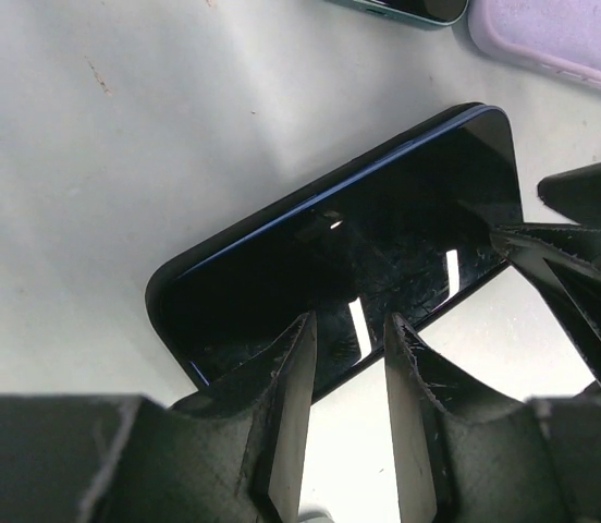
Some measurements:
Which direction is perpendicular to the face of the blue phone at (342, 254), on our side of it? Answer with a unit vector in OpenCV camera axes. x=0.31, y=0.27, z=-0.91
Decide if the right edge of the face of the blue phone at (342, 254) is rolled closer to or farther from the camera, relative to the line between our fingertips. farther from the camera
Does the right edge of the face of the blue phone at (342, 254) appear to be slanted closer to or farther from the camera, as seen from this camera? farther from the camera
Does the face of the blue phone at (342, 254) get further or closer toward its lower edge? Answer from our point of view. further
